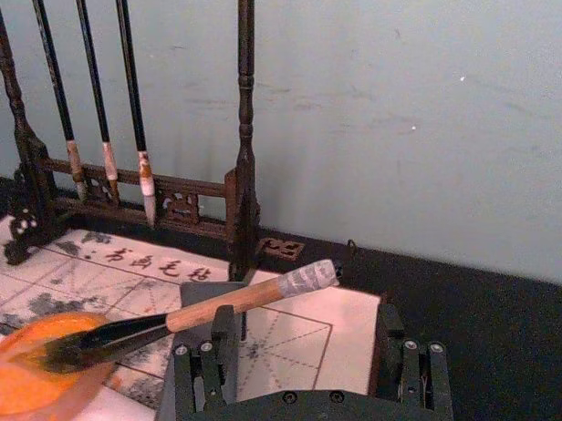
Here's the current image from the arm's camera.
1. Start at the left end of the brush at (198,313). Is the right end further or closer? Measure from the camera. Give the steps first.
Ends: right (339,266); left (12,374)
Axis, left to right (right, down, forward): x=0.86, y=-0.36, z=-0.36
Result: closer
